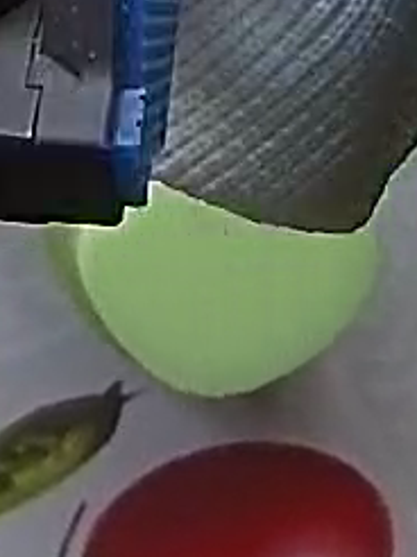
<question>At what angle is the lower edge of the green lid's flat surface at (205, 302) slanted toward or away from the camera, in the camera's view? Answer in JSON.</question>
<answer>{"direction": "away", "degrees": 18}</answer>
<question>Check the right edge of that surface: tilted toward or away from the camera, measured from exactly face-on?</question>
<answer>Away</answer>
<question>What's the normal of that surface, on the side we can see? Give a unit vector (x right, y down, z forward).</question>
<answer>[0.21, 0.29, -0.93]</answer>
